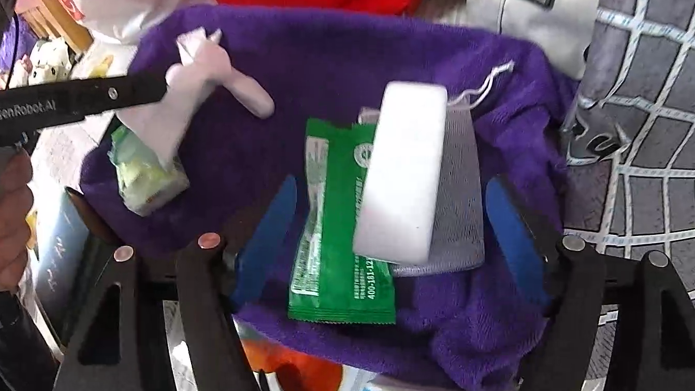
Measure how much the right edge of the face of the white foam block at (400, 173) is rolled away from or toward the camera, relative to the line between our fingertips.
toward by 7°
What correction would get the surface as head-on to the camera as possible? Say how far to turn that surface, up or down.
turn it down by 17°
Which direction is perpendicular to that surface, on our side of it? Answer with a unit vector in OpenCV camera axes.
(-0.25, -0.24, -0.94)
